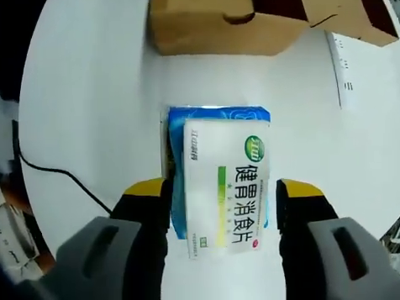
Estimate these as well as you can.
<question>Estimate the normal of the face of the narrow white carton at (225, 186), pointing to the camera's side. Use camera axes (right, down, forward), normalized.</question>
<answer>x=0.10, y=0.14, z=-0.99</answer>
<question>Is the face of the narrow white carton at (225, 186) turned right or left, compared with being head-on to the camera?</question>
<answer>right</answer>
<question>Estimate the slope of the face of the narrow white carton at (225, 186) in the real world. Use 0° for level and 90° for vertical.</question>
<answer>2 degrees</answer>
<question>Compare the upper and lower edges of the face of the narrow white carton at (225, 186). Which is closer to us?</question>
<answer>the upper edge</answer>
